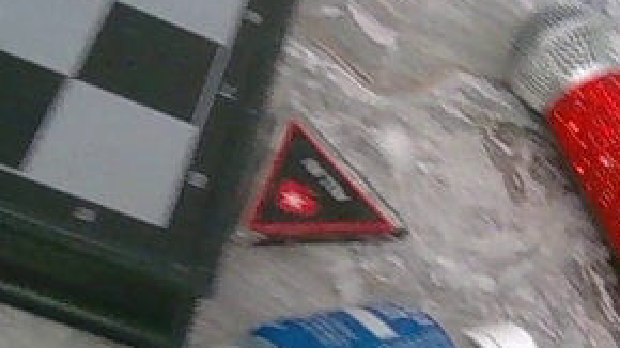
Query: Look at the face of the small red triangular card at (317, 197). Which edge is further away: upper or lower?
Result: Upper
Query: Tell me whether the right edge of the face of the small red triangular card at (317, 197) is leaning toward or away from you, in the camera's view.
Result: Away
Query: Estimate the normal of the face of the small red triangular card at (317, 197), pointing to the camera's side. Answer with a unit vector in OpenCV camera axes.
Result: [0.35, -0.58, -0.74]
